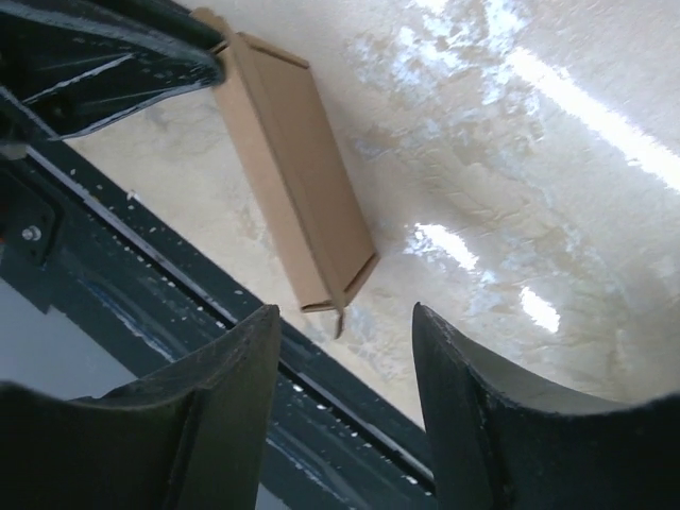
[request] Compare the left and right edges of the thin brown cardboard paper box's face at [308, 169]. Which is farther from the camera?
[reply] right
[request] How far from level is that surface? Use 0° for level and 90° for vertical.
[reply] 89 degrees
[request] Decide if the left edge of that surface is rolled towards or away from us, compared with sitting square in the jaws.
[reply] towards
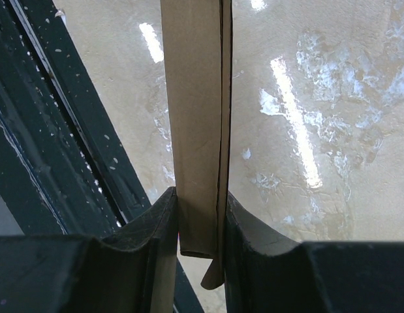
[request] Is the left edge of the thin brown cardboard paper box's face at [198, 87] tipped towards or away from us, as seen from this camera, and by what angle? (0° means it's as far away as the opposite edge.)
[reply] away by 10 degrees
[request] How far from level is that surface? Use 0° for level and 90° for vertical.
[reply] 5 degrees
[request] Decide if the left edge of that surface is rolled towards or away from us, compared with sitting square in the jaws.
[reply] away
